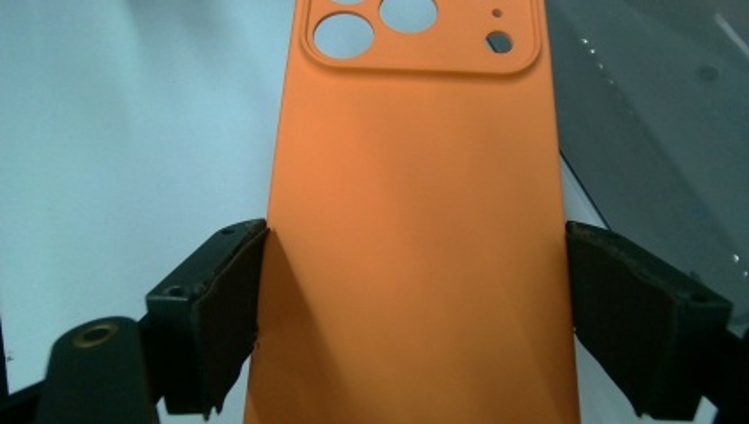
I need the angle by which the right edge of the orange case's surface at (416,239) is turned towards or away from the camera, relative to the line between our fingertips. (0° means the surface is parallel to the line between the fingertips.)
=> Towards by 2 degrees
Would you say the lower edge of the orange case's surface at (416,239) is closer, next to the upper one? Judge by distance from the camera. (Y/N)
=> Y
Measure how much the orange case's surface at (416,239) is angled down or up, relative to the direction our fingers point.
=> Up by 32 degrees
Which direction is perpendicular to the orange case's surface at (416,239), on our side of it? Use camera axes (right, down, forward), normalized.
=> (-0.03, -0.23, -0.97)
